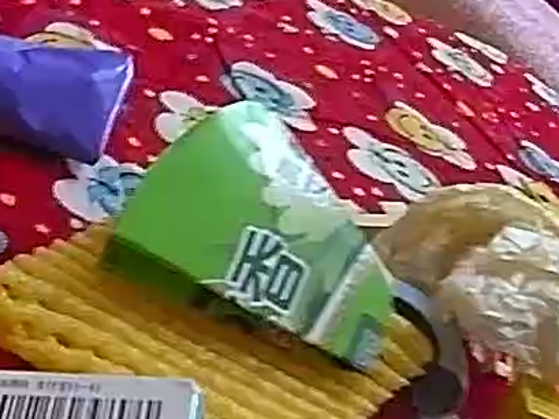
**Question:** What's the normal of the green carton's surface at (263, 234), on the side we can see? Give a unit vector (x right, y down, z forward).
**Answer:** x=0.47, y=-0.31, z=-0.83

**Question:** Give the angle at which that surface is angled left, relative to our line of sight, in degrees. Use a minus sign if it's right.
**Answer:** -28

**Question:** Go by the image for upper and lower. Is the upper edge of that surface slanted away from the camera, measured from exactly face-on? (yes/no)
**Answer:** Yes.

